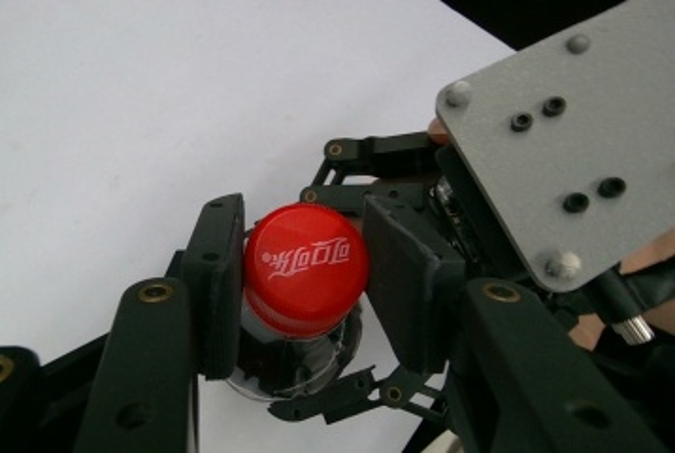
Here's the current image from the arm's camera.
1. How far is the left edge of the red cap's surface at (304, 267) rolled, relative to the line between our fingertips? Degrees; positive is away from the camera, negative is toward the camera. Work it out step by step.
Normal (right, down, forward): (0.21, -0.34, -0.92)
Line between the fingertips: (0.99, 0.00, 0.15)
Result: -4
